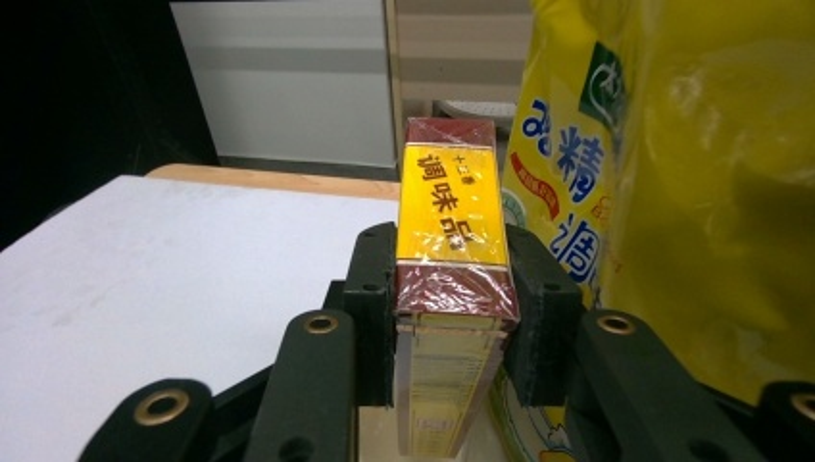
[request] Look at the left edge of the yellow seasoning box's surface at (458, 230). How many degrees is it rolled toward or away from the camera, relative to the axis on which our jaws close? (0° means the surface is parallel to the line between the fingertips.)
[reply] 1° toward
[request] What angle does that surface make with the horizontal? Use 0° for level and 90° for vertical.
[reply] 16°
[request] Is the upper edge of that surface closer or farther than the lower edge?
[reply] farther
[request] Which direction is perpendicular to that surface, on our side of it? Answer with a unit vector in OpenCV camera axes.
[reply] [0.03, -0.60, -0.80]
